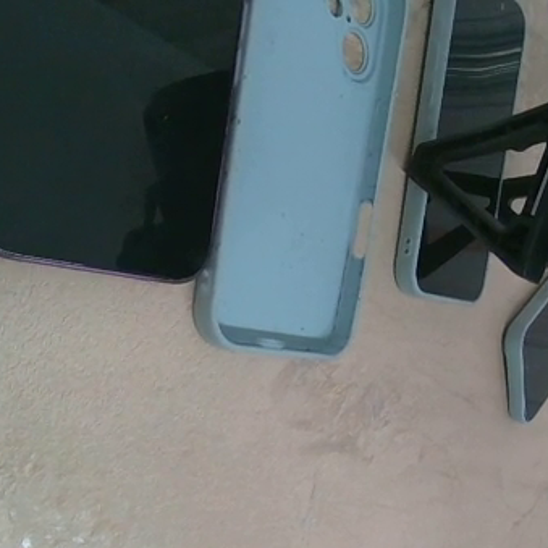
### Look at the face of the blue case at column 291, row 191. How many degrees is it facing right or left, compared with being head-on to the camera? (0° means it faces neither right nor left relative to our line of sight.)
Right by 47 degrees

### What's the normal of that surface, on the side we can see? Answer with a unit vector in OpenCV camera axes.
x=0.71, y=0.08, z=-0.70

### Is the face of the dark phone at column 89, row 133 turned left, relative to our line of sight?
No

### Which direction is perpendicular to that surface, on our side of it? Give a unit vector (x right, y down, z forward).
x=0.69, y=0.07, z=-0.72

